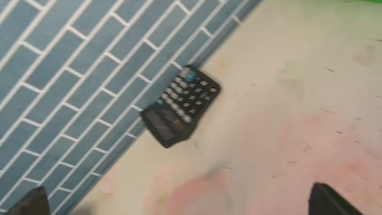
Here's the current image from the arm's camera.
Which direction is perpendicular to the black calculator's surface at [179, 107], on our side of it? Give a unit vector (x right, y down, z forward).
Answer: (-0.53, -0.42, -0.74)
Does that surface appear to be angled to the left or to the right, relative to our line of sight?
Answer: left
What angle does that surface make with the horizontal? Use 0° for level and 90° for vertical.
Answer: 4°
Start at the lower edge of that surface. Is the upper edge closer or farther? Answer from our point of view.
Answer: farther
